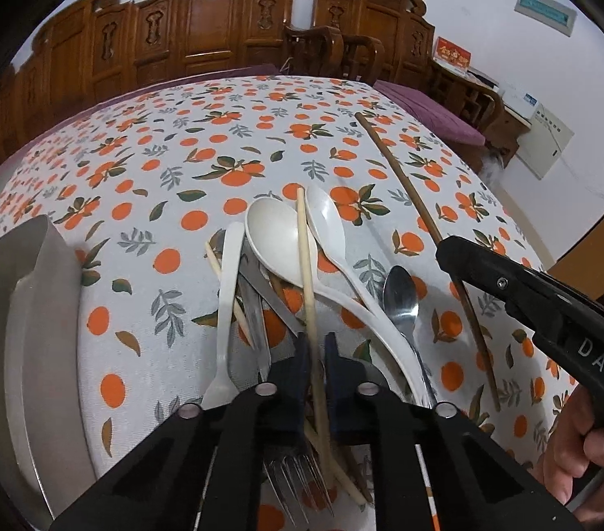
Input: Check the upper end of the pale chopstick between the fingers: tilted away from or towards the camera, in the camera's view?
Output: Away from the camera
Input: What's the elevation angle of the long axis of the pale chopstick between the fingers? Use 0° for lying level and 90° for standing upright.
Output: 5 degrees
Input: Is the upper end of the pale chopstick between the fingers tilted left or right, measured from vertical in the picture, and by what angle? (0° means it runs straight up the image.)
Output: 6 degrees left
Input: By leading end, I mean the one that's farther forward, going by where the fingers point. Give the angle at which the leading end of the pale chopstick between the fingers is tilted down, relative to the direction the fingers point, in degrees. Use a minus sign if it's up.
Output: -50
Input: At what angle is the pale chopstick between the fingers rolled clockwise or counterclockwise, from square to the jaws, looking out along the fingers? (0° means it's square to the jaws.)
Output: 8 degrees counterclockwise
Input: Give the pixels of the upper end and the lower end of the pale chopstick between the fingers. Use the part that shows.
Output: (298, 187) and (329, 487)
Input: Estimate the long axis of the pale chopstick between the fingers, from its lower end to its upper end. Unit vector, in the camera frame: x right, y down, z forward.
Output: x=-0.08, y=-0.88, z=0.47
